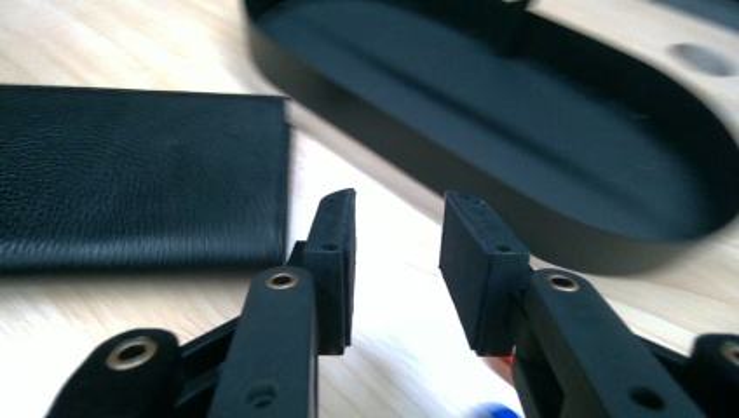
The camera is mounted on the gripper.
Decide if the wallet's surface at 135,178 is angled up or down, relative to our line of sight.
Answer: up
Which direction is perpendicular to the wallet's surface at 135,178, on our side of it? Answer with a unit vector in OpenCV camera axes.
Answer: (0.12, -0.58, -0.81)
